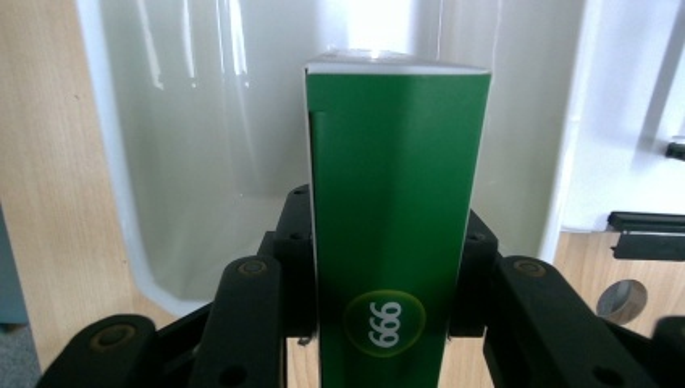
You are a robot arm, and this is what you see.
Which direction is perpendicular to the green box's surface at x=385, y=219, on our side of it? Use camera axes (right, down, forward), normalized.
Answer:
x=0.00, y=0.36, z=-0.93
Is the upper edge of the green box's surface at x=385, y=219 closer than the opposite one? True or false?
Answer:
true
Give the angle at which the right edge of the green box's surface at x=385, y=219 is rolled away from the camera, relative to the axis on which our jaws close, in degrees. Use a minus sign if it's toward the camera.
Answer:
0
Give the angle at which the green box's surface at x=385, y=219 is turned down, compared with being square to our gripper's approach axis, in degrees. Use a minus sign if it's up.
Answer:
4
